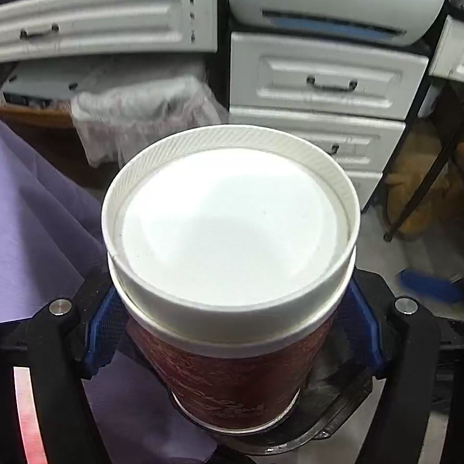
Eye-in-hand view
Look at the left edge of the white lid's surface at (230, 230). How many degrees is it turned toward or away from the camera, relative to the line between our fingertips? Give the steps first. Normal (right, down, forward): x=-0.04, y=-0.61, z=-0.79
Line between the fingertips: x=1.00, y=0.00, z=0.01
Result: away from the camera by 2 degrees
